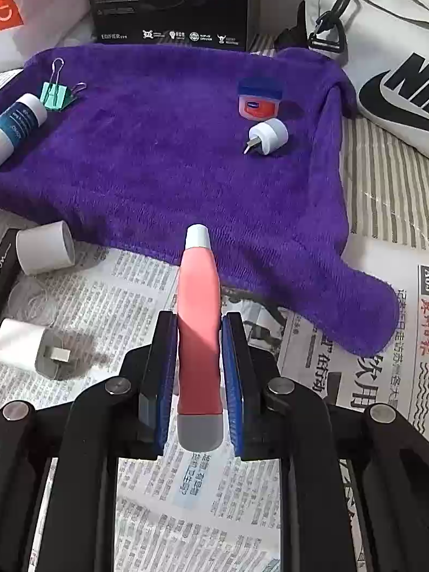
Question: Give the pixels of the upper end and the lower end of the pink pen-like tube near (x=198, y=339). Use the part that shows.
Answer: (x=199, y=224) and (x=198, y=451)

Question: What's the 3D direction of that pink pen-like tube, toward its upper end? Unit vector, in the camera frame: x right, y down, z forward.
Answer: (-0.02, -0.92, 0.40)

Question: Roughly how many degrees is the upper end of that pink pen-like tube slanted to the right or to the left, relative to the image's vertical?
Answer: 0°.

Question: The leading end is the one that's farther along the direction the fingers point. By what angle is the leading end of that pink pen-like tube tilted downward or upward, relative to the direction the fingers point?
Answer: 43° up.

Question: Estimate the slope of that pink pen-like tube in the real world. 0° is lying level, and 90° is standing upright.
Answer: 1°.

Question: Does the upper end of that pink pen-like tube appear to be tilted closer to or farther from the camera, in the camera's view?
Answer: Farther.

